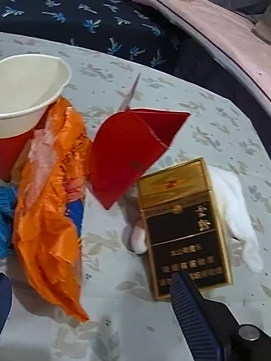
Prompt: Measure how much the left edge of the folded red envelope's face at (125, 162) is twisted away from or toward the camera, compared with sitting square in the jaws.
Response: 43 deg away from the camera

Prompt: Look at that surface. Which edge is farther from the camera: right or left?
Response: the left edge

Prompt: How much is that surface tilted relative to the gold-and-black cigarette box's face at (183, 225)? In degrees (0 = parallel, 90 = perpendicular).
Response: 43 deg

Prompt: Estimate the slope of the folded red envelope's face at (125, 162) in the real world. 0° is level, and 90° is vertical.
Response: 88 deg

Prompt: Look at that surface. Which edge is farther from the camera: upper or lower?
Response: the lower edge

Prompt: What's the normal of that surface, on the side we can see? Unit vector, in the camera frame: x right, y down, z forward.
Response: (-0.58, 0.46, -0.68)

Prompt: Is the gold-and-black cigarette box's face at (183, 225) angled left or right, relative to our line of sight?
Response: left

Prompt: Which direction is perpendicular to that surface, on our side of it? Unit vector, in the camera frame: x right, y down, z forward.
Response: (-0.40, -0.23, -0.89)

